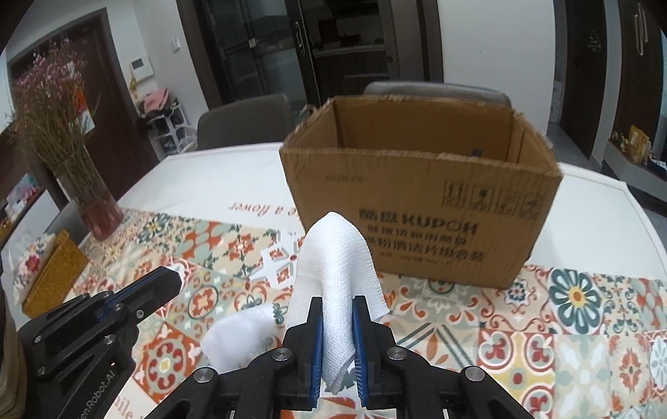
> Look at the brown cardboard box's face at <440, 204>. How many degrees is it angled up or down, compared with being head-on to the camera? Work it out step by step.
Normal (right, down, forward): x=-0.34, y=0.66, z=-0.67
Result: 40° down
